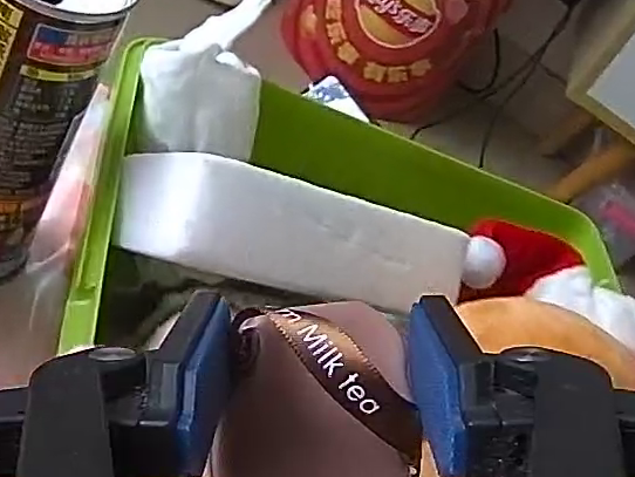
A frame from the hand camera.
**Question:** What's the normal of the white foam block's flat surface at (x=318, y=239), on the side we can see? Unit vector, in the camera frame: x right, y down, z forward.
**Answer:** [0.51, 0.07, -0.86]

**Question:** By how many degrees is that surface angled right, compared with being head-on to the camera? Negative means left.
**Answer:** 31

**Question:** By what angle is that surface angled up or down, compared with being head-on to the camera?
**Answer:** down by 5°

